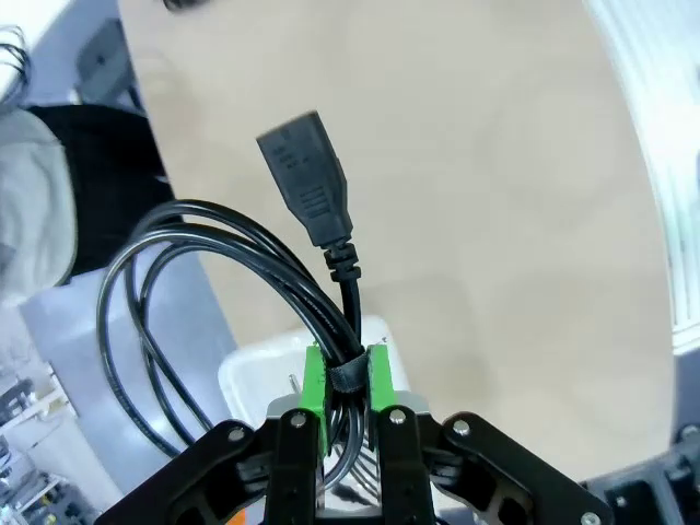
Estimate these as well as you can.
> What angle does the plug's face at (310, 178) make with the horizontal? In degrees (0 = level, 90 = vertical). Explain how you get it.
Normal (right, down, forward): [-0.08, 0.30, -0.95]
Up: [-0.27, 0.25, -0.93]
Result: 12°.
